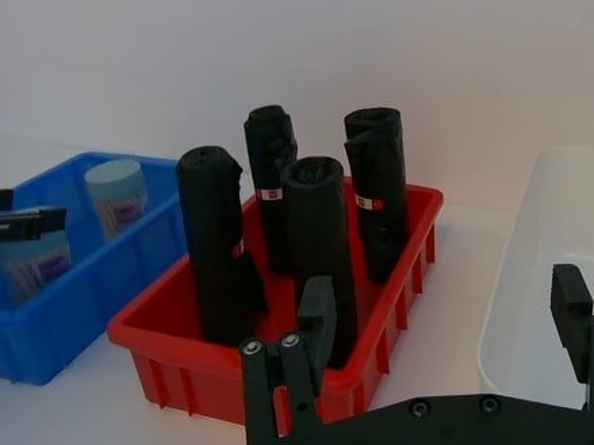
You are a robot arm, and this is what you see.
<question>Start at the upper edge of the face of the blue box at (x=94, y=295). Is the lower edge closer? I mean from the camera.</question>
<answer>No</answer>
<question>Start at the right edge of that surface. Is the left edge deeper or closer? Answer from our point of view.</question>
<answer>Closer</answer>
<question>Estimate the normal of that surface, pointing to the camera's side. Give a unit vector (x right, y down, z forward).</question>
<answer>[0.90, 0.22, -0.39]</answer>
